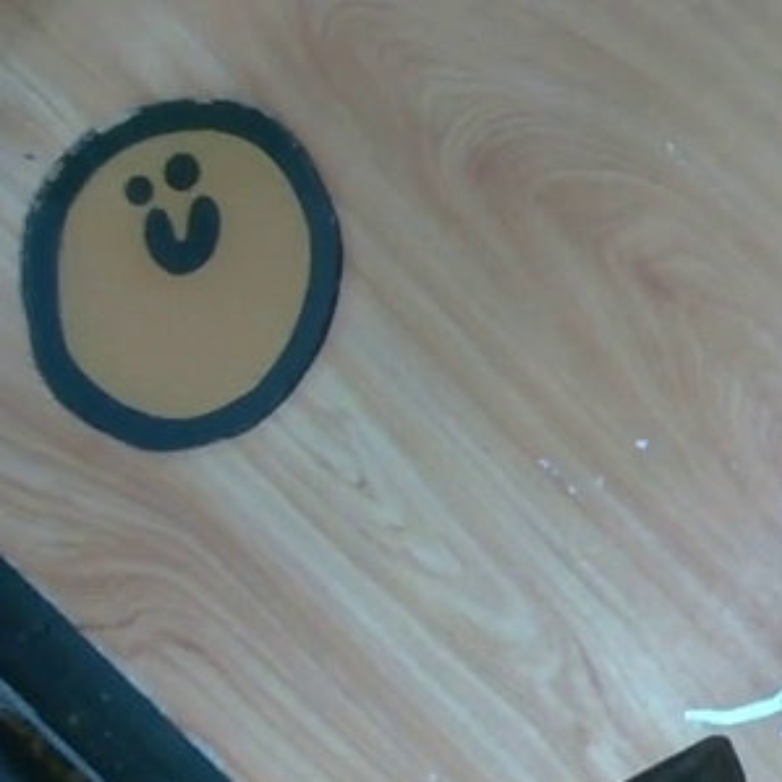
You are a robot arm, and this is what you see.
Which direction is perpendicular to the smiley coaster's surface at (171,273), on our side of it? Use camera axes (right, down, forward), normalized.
[-0.55, -0.16, -0.82]
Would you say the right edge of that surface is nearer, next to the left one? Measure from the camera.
Yes.
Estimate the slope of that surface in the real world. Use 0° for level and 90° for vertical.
0 degrees.
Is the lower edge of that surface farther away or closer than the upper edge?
Closer.
